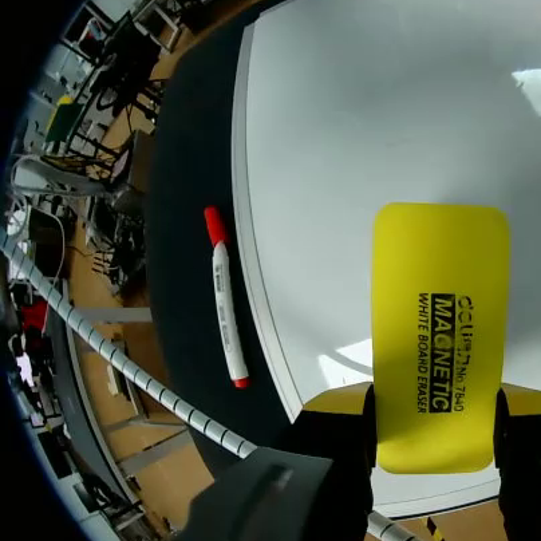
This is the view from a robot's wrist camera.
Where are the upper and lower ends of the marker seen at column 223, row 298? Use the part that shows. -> column 219, row 206 and column 242, row 388
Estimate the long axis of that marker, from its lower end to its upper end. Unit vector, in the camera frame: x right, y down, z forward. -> (-0.12, -0.97, 0.20)
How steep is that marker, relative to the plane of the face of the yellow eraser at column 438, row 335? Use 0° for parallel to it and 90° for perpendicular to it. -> 6 degrees
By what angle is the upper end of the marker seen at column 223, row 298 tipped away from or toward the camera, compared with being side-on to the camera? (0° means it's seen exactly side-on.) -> 8 degrees away from the camera
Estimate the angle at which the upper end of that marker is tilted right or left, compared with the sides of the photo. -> 7 degrees left
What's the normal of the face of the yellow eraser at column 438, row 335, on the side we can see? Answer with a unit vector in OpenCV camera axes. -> (-0.49, -0.02, -0.87)
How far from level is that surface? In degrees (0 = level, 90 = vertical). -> 6 degrees
